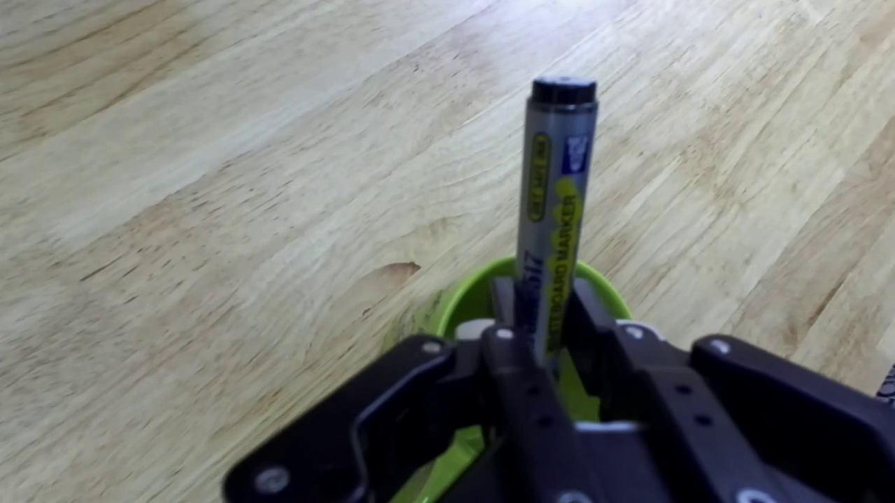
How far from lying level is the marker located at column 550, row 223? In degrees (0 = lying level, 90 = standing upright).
37°
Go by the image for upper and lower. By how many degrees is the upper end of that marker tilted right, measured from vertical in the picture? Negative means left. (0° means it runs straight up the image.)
8
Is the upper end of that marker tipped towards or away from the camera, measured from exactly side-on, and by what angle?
Towards the camera by 24°
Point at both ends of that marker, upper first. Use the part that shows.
column 570, row 77 and column 531, row 361
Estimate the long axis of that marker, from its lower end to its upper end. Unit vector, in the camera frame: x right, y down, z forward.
[0.04, -0.90, -0.44]
